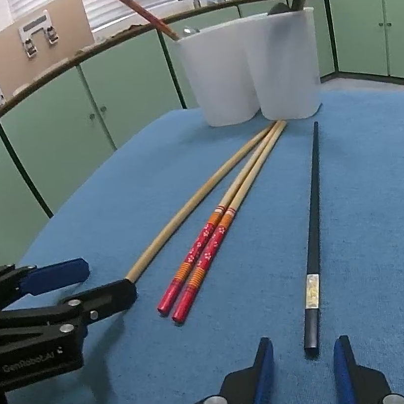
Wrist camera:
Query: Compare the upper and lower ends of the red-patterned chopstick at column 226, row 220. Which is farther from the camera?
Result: Upper.
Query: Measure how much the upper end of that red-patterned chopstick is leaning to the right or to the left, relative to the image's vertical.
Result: Right by 28 degrees.
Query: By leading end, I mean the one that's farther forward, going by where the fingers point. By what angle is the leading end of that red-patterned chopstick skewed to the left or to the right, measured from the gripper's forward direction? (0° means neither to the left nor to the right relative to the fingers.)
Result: Right by 14 degrees.
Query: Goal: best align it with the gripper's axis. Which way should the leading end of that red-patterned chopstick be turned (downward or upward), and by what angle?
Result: Turn it down by 37 degrees.
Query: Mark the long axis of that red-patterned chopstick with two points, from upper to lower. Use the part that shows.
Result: column 285, row 121 and column 176, row 323
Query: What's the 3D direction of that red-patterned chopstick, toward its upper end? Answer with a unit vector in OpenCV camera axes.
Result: (0.41, -0.63, 0.66)
